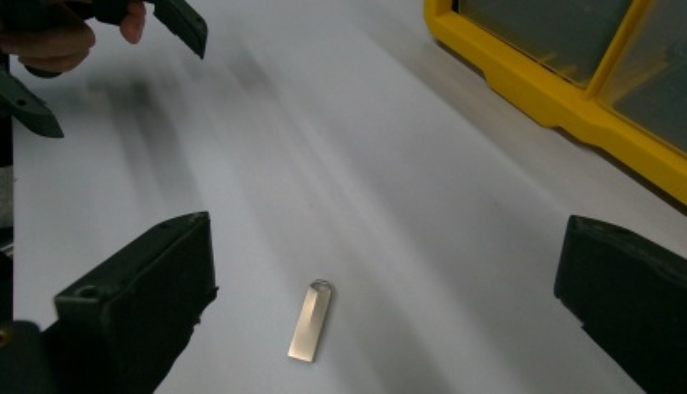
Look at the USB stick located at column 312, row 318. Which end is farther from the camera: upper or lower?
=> Upper.
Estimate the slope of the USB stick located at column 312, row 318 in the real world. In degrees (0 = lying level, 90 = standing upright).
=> 1°.
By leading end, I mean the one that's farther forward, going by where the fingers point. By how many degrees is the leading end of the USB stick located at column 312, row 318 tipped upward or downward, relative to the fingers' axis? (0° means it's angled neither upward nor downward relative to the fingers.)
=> 40° up.
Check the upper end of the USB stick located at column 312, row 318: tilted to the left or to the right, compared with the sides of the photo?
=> Right.
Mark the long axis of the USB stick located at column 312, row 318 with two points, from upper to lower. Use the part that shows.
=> column 323, row 280 and column 299, row 360
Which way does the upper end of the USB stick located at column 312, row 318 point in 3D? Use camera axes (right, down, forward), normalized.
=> x=0.25, y=-0.82, z=0.51
